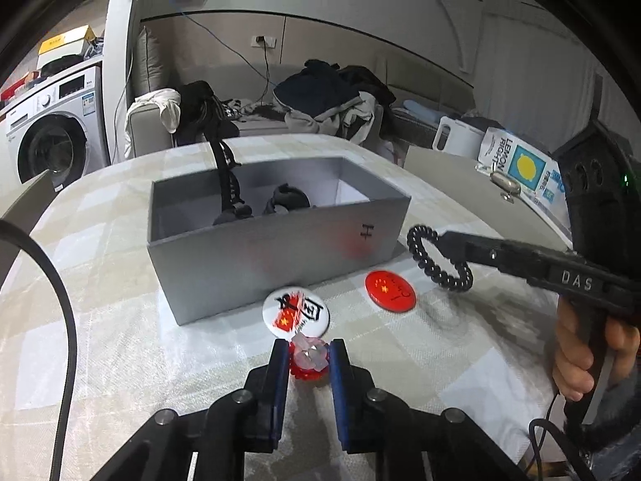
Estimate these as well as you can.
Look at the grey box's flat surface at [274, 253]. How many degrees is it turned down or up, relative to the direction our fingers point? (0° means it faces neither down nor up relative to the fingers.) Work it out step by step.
Normal (right, down, forward): (0.50, 0.54, -0.68)
Fingers: (-0.06, -0.10, 0.99)
Result: 31 degrees down
